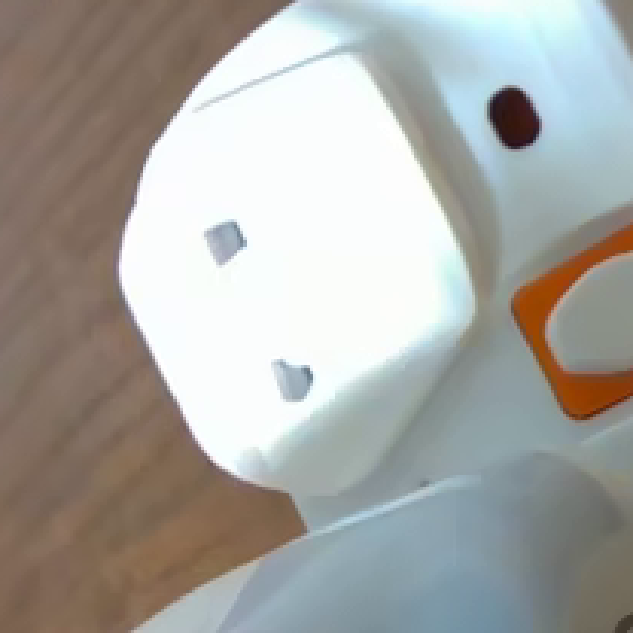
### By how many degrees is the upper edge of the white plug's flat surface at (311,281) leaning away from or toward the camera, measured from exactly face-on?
7° toward

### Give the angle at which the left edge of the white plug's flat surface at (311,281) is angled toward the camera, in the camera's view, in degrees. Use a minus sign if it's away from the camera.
-47

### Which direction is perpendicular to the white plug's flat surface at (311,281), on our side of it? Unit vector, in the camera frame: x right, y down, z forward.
x=-0.73, y=0.11, z=-0.68

